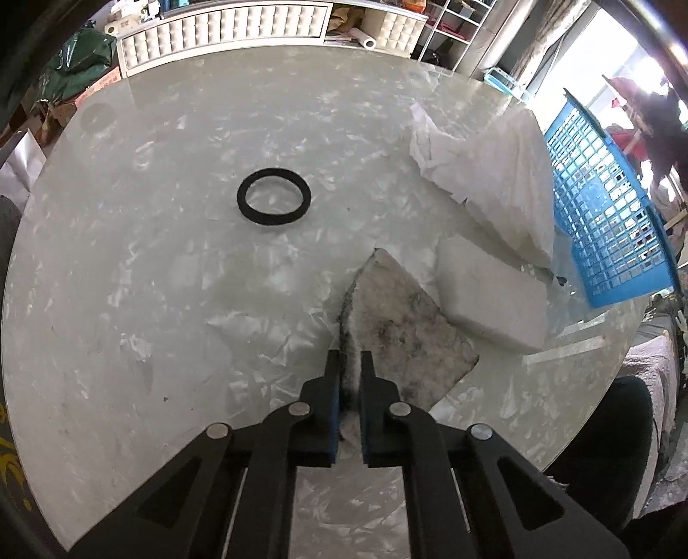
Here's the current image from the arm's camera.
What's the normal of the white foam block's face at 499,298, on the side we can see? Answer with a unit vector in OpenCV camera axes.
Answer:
x=0.21, y=-0.38, z=-0.90
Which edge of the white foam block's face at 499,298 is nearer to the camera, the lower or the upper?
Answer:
the lower edge
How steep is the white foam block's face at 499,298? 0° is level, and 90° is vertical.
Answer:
0 deg
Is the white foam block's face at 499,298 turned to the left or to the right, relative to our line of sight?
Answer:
to the right
